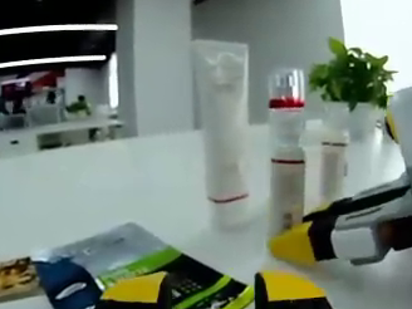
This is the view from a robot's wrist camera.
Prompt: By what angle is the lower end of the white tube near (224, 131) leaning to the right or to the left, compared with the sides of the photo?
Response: 3 degrees right

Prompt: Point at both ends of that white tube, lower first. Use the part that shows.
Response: (227, 225) and (218, 38)

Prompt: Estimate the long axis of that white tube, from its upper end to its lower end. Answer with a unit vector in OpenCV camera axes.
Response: x=0.06, y=0.99, z=0.16

